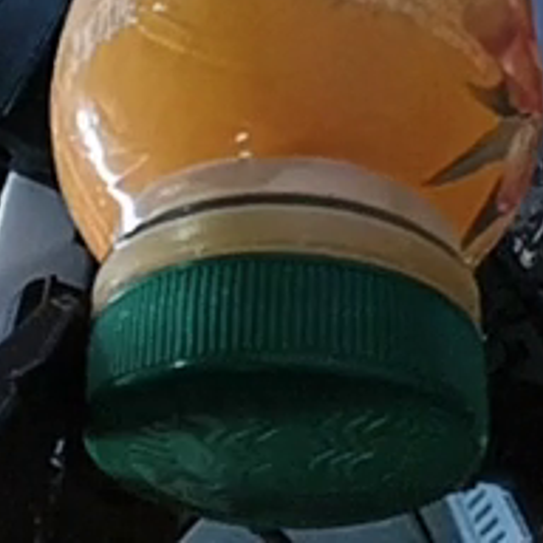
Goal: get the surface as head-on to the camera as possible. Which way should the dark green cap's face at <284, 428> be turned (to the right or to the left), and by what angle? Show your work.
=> Normal (right, down, forward): x=-0.06, y=0.75, z=-0.66
Result: Turn it 5° to the right.
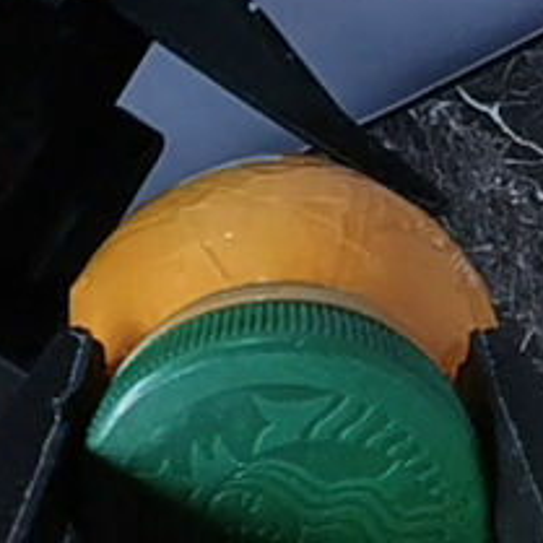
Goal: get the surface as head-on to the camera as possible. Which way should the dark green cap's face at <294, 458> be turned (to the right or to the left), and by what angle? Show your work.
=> Normal (right, down, forward): x=0.01, y=0.23, z=-0.97
Result: Turn it 2° to the left.
